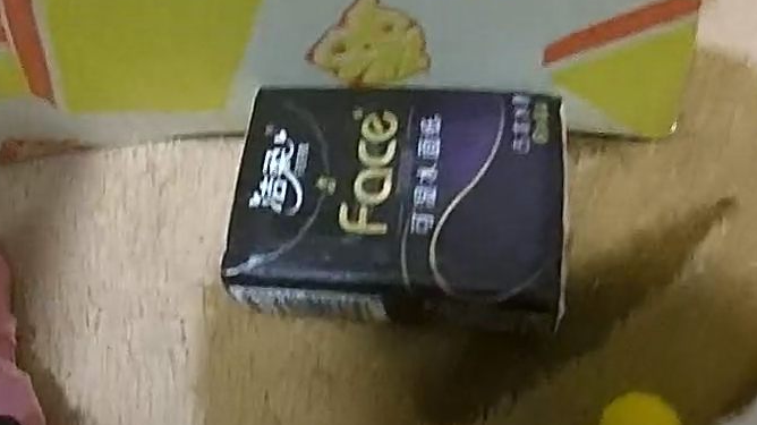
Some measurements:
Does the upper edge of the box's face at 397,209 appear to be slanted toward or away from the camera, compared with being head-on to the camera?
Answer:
away from the camera
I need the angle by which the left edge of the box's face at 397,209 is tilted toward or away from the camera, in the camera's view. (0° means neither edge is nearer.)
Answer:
away from the camera by 9 degrees
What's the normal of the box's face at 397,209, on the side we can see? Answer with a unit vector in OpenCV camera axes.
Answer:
(-0.17, -0.42, -0.89)
